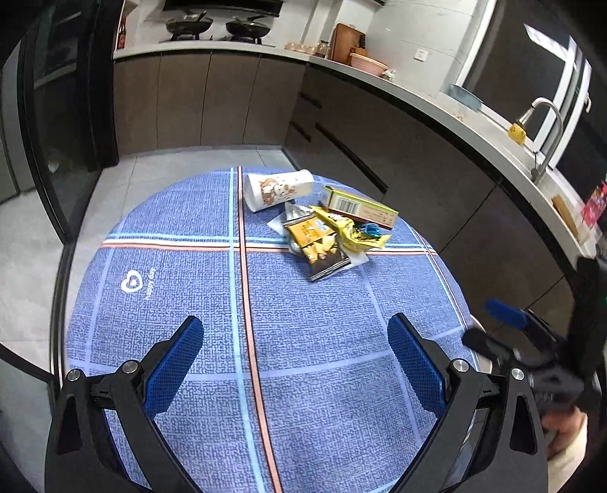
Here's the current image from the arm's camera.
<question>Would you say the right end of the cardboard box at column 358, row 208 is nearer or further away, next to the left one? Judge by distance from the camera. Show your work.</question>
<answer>Ends: right column 395, row 221; left column 321, row 196
Axis, left to right (right, down, forward): x=0.95, y=0.25, z=0.18
Result: Further away.</answer>
